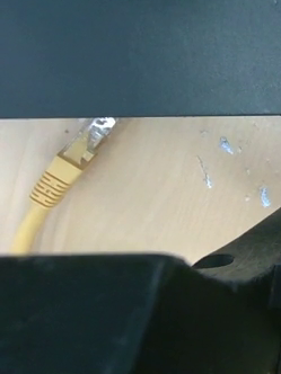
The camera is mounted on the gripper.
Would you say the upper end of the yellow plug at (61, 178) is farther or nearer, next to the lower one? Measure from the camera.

Nearer

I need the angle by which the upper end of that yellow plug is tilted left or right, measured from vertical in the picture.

Right by 35 degrees

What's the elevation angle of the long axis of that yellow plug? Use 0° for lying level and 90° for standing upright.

1 degree

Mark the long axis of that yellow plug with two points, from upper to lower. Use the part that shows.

(105, 112) and (9, 252)

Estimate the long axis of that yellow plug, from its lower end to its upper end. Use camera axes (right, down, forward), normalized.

(0.43, -0.61, -0.66)

